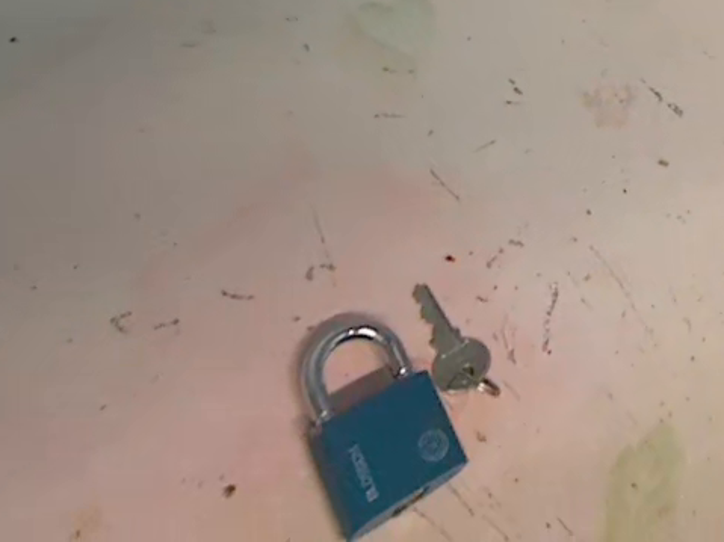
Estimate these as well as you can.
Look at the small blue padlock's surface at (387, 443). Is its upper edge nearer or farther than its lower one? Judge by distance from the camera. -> Farther.
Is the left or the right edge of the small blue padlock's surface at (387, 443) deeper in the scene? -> Right.
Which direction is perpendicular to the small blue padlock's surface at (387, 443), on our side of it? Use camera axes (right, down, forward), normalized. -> [0.25, -0.48, -0.84]
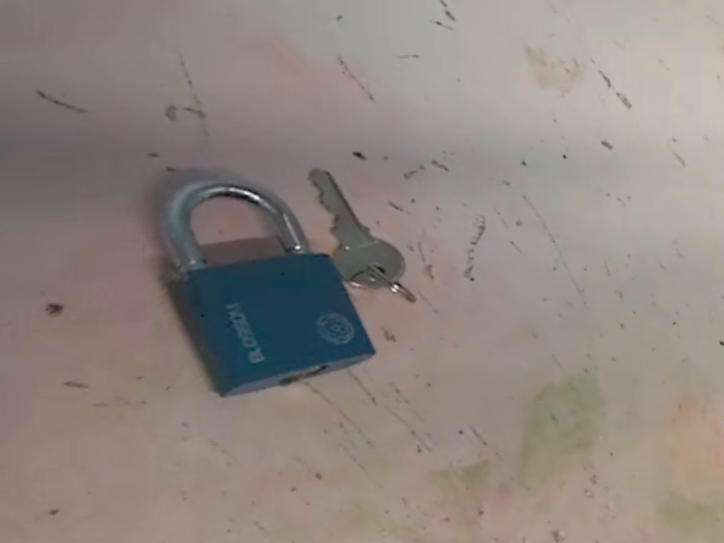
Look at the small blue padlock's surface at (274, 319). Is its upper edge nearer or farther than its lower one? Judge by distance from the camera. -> Farther.
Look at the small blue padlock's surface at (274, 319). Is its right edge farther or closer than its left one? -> Farther.
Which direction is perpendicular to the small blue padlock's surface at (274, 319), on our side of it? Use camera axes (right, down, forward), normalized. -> [0.41, -0.41, -0.82]
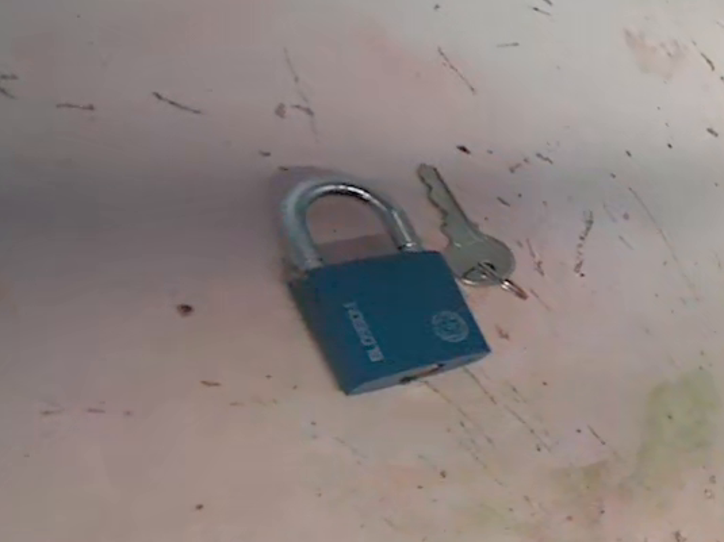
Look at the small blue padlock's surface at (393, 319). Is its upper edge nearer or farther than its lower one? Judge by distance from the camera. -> Farther.
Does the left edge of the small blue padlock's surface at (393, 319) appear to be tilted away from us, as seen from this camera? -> No.
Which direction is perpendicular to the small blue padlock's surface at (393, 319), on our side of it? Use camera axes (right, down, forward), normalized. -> [0.31, -0.43, -0.85]
